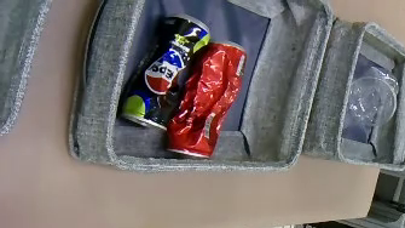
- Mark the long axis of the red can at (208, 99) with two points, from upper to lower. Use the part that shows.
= (234, 44) and (185, 155)
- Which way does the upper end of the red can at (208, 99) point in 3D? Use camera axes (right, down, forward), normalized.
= x=0.37, y=-0.92, z=0.11
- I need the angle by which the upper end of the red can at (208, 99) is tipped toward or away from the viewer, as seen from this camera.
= 8° away.
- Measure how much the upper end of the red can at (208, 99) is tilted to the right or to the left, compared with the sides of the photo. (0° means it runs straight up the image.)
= 24° right.
